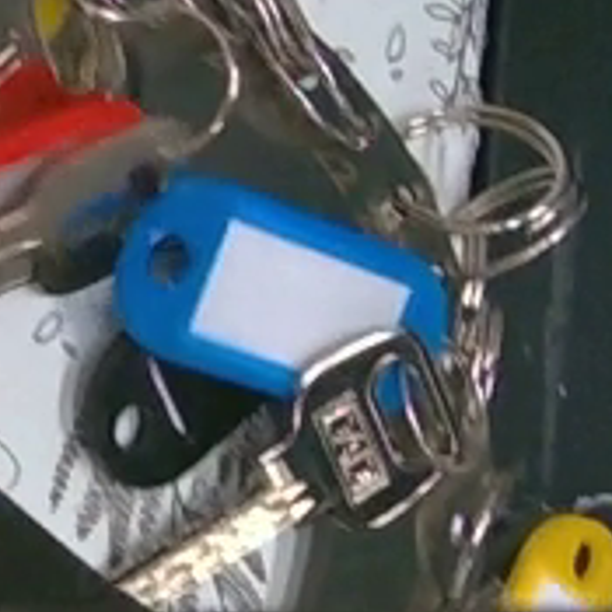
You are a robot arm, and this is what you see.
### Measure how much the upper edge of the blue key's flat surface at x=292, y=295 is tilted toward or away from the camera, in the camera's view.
Toward by 15 degrees

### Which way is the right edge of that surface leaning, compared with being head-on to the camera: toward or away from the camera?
Away

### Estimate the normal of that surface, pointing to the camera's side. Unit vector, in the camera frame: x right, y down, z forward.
[0.65, 0.20, -0.73]

